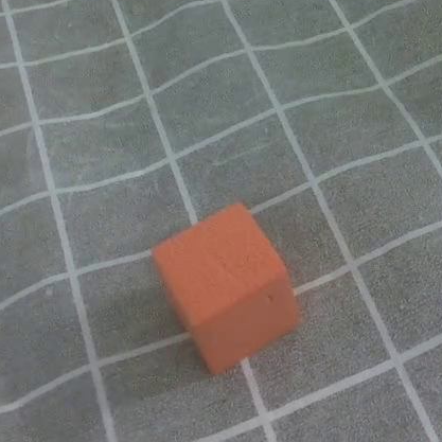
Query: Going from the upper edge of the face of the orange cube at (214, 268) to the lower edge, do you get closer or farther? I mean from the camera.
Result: Closer.
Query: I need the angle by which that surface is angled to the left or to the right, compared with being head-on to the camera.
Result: Left by 10 degrees.
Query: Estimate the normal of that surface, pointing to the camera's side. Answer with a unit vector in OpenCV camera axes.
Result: [-0.14, -0.57, -0.81]
